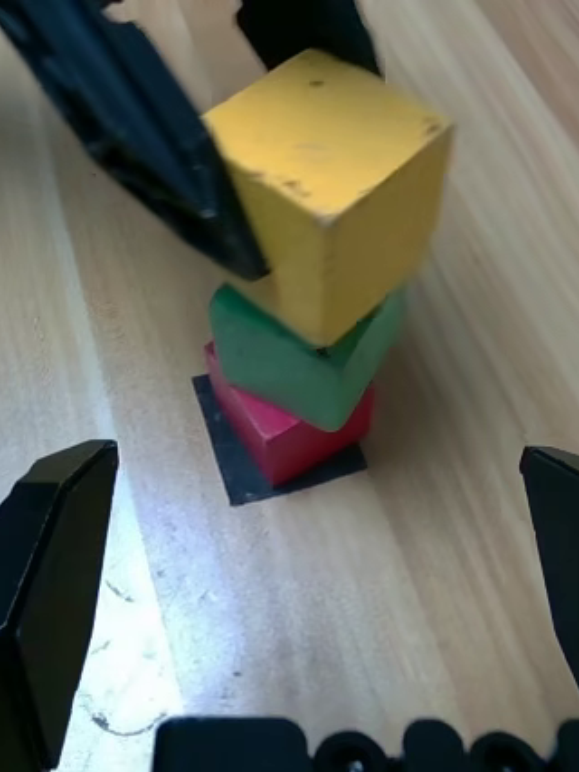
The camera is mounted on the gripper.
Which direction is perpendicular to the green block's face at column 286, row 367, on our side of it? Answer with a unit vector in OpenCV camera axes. [-0.50, 0.75, -0.44]
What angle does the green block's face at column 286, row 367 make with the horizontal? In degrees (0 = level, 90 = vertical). 89°
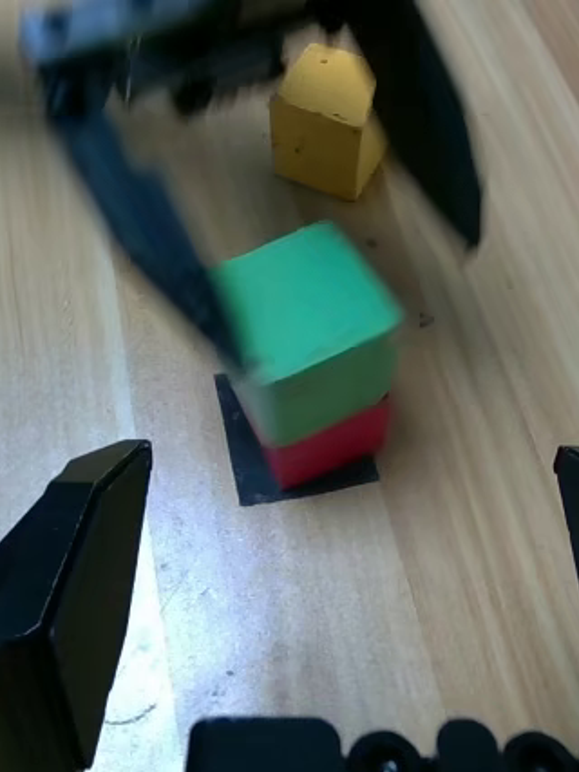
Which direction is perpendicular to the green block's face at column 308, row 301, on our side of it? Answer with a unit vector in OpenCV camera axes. [-0.04, -0.49, -0.87]
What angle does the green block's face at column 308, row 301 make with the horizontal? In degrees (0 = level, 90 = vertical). 1°
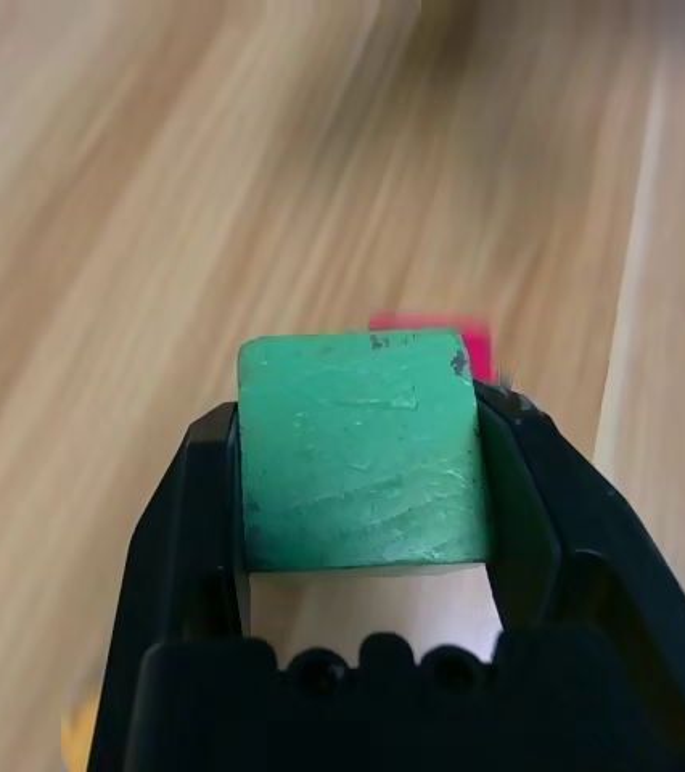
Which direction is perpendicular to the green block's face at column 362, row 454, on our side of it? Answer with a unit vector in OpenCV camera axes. [0.05, -0.33, -0.94]
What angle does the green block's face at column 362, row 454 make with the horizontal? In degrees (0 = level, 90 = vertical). 6°
